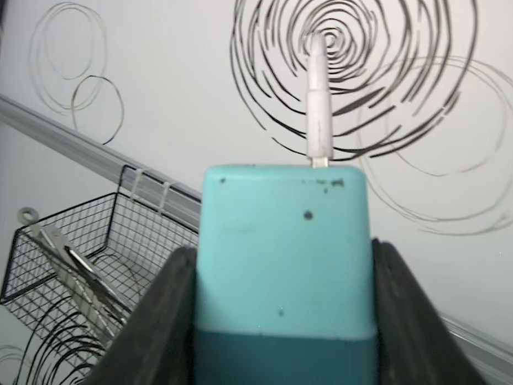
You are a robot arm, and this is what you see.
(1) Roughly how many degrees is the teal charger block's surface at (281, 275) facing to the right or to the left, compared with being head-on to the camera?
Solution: Left by 5 degrees.
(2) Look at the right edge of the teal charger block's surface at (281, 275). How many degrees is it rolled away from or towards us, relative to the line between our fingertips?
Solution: Towards by 5 degrees.
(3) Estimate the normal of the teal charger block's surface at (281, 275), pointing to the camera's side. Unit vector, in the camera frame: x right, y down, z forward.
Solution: x=-0.14, y=0.02, z=-0.99
